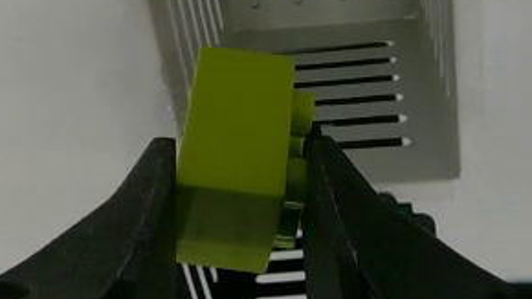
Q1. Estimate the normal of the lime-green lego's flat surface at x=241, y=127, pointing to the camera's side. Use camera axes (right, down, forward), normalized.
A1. x=0.06, y=-0.31, z=-0.95

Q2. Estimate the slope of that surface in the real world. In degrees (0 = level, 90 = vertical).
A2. 52°

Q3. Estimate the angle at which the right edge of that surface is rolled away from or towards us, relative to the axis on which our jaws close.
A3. 2° away

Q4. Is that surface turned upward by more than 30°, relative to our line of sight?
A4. nope

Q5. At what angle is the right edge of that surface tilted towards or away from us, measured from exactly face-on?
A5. 2° away

